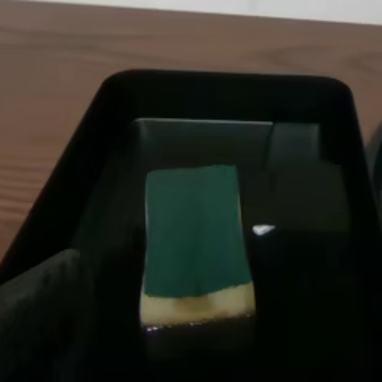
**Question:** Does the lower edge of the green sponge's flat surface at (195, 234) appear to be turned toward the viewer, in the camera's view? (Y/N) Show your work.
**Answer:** Normal (right, down, forward): [-0.07, -0.71, -0.70]
Result: Y

